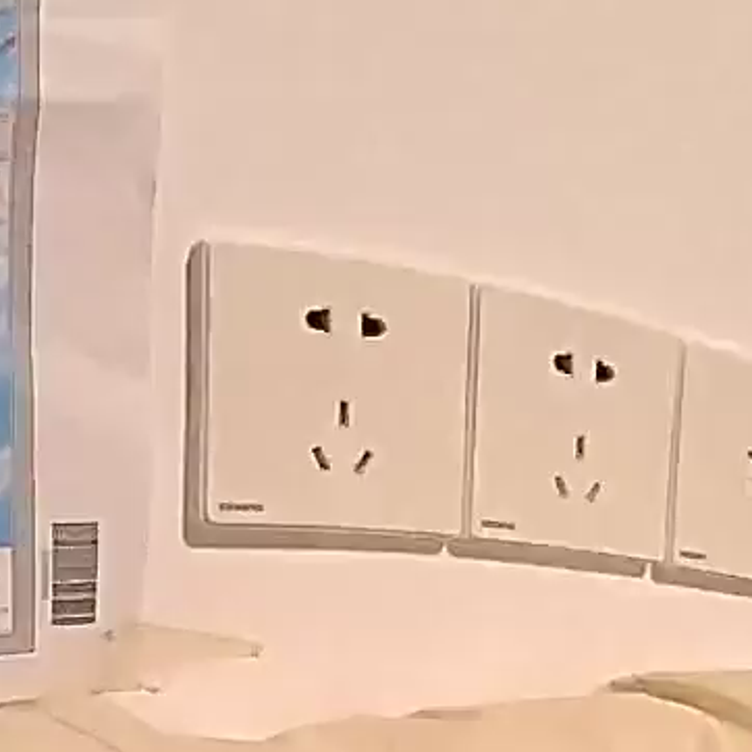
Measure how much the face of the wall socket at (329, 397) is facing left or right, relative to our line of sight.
Right by 31°.
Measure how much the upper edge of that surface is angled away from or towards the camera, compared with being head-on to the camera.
Away from the camera by 2°.
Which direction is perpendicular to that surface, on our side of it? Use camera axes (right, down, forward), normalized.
[0.54, -0.05, -0.84]
